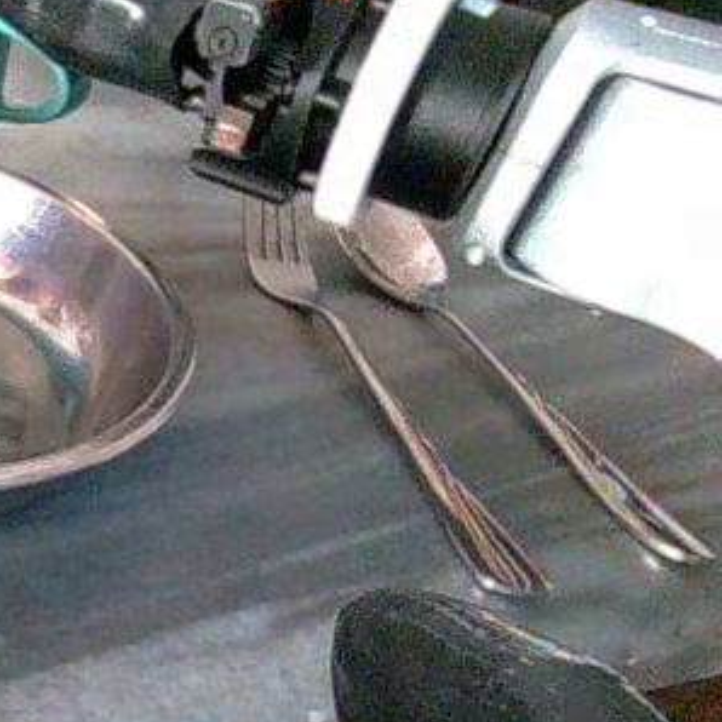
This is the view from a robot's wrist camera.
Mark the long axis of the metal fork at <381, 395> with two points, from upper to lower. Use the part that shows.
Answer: <241, 203> and <527, 598>
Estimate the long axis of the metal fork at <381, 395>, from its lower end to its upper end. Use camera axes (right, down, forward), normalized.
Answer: (-0.40, -0.57, 0.71)
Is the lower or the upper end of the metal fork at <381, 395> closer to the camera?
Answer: The lower end
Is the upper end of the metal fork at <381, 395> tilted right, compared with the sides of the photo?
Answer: No
